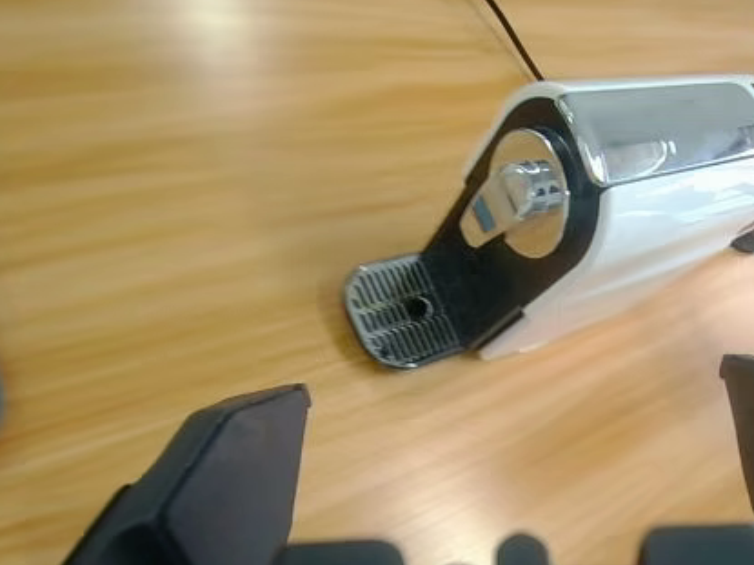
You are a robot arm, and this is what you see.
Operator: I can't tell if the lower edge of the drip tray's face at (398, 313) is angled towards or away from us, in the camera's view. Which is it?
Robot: Towards.
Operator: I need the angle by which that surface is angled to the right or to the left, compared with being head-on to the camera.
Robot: 21° right.
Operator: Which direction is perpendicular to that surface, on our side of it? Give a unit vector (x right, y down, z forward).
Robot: [0.31, -0.39, -0.87]
